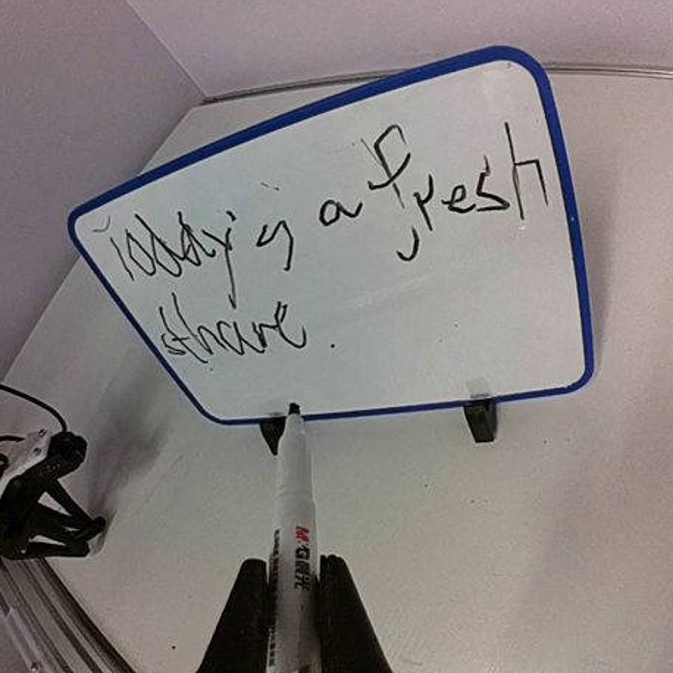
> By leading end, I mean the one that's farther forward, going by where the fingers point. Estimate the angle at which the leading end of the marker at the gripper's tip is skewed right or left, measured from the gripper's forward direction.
0 deg
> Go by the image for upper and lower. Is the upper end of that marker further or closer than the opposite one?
further
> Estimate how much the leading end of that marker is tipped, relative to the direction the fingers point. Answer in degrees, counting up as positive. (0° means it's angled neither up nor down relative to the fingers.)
0
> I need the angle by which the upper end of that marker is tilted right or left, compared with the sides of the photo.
0 deg
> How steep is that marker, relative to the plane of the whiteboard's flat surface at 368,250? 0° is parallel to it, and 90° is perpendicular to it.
67 deg
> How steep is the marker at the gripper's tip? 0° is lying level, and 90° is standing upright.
24 deg
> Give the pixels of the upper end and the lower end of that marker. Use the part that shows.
293,404 and 293,672
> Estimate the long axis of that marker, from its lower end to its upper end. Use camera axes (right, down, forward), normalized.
x=-0.07, y=-0.46, z=0.88
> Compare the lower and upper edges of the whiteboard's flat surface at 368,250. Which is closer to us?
upper
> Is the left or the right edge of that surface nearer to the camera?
right
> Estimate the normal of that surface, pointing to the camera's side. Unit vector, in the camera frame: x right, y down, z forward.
x=-0.23, y=0.66, z=-0.71
